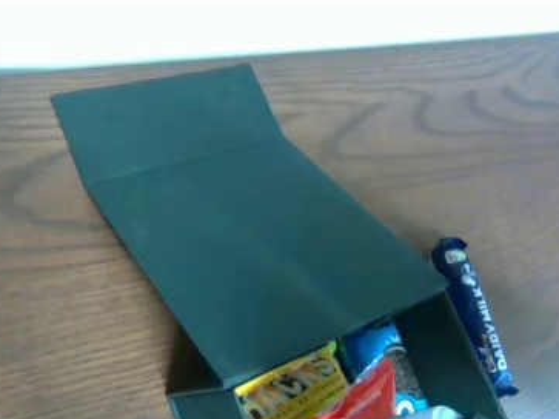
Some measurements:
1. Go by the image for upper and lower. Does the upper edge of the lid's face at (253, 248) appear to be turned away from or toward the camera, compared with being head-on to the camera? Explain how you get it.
Normal (right, down, forward): (0.33, -0.73, -0.60)
Result: Away from the camera.
